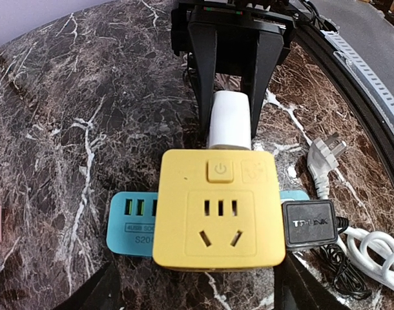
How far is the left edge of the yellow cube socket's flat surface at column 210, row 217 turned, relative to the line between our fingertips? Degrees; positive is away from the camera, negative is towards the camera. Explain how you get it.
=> Normal (right, down, forward): x=0.02, y=-0.48, z=-0.88
Line between the fingertips: x=1.00, y=-0.02, z=0.05
Result: 1
